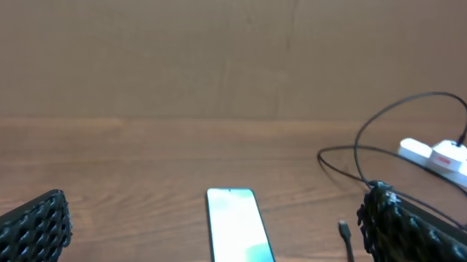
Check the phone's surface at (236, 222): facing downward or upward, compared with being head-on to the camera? Upward
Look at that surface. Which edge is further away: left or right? The right edge
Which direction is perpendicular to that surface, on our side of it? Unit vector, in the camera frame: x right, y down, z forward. [0.13, -0.85, -0.51]
